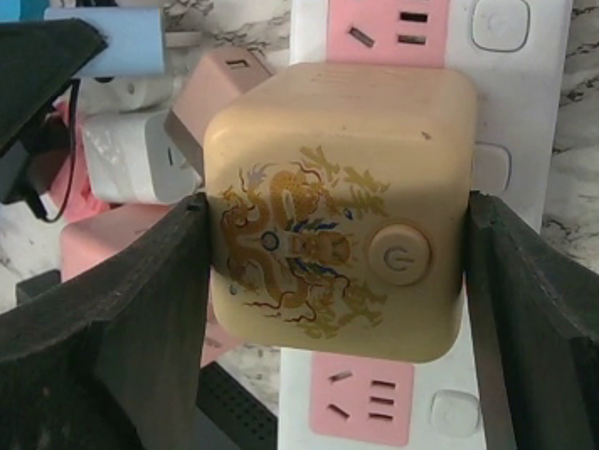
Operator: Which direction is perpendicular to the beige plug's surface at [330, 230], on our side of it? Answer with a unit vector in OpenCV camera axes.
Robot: (-0.26, 0.40, -0.88)
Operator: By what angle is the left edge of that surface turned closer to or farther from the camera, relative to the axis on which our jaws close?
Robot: Farther by 9°.
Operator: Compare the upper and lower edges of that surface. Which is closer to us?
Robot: Upper.
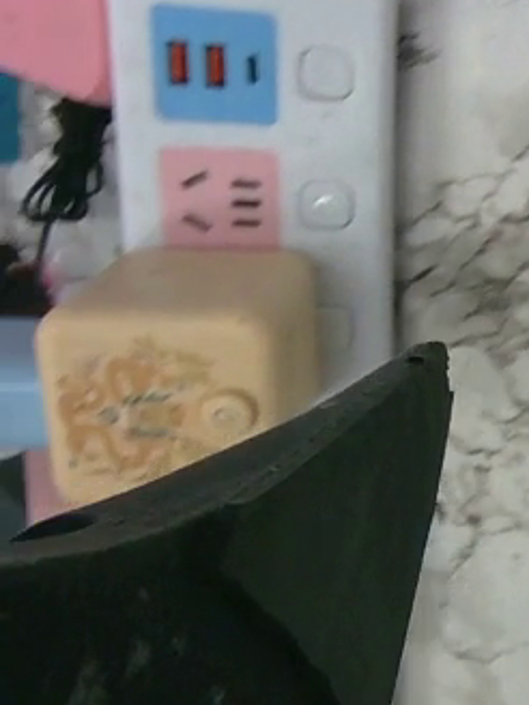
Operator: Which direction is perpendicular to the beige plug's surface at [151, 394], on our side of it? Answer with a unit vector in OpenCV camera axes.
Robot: (-0.29, 0.29, -0.91)
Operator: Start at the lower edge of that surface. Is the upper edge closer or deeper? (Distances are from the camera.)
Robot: Closer.
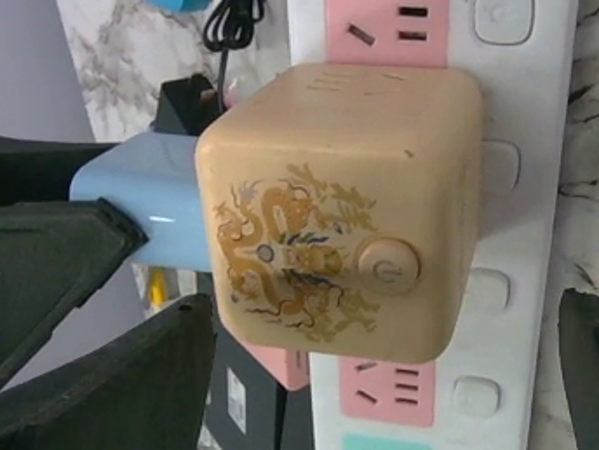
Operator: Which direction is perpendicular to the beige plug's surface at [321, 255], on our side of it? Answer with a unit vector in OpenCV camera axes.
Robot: (-0.33, 0.42, -0.84)
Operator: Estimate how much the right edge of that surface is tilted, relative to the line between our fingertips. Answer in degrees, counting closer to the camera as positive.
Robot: 10
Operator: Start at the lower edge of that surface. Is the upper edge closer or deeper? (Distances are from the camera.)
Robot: Closer.
